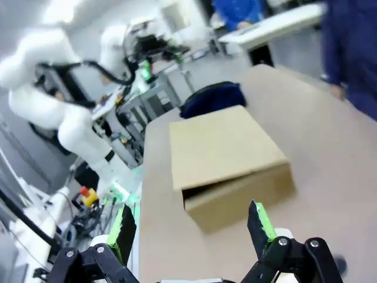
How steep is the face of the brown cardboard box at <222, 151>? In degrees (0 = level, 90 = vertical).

14 degrees

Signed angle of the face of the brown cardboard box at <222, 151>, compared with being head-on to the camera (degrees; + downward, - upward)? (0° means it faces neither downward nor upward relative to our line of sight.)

-56

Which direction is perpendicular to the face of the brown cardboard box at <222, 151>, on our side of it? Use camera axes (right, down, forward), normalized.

[-0.25, -0.84, -0.49]

